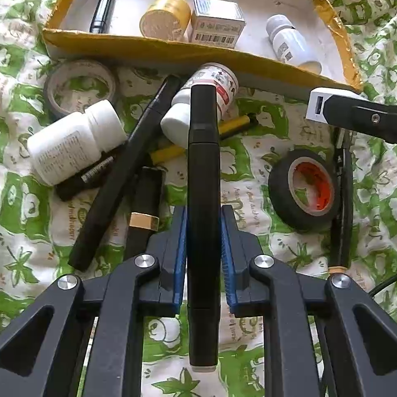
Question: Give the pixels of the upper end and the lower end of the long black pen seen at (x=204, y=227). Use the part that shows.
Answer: (x=203, y=82) and (x=203, y=370)

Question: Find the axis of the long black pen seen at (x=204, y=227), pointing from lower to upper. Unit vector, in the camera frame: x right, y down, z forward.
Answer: x=0.00, y=-0.99, z=0.12

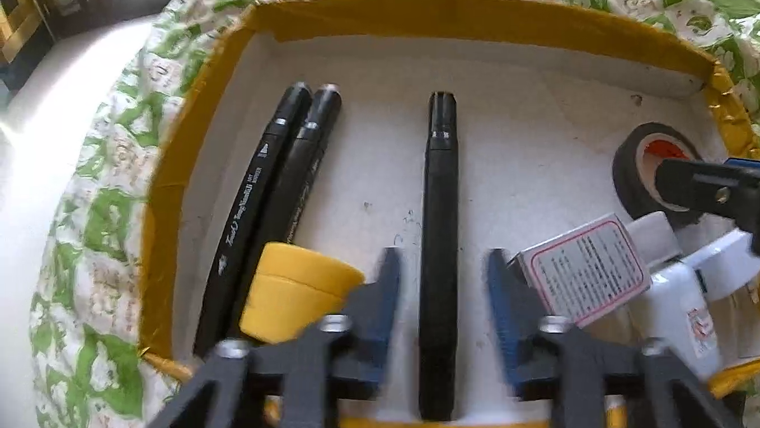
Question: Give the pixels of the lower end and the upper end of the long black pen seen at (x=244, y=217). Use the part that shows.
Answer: (x=205, y=358) and (x=303, y=83)

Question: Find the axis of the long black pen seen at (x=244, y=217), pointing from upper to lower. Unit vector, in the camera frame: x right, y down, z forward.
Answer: x=-0.22, y=0.91, z=-0.36

